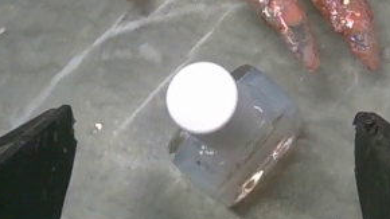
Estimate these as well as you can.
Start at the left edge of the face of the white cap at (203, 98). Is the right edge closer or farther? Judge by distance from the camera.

Closer.

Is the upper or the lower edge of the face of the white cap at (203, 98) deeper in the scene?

The upper edge.

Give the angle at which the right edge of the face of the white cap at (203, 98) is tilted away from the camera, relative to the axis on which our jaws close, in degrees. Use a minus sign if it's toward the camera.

-8

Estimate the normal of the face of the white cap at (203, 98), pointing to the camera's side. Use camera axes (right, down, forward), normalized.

x=-0.20, y=-0.20, z=-0.96

